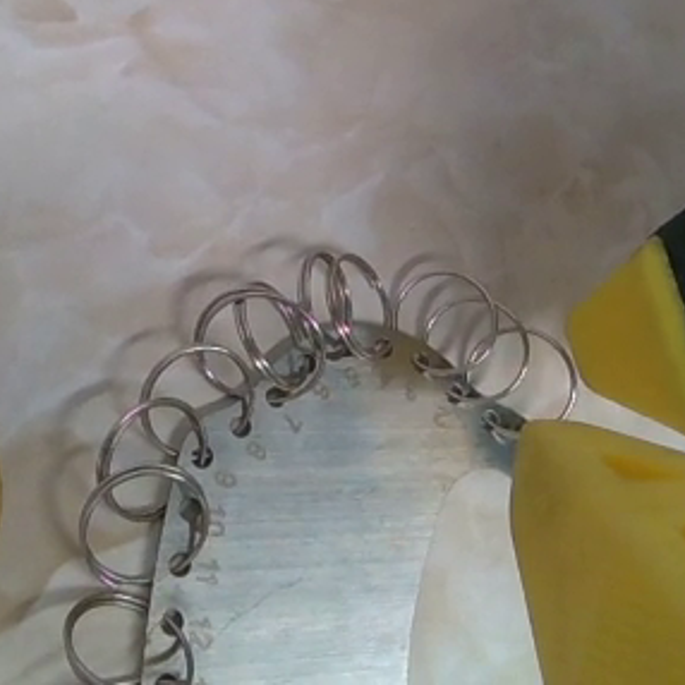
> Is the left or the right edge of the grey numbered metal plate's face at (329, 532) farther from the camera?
right
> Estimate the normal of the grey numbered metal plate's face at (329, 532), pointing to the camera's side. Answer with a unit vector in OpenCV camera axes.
x=0.38, y=-0.23, z=-0.89
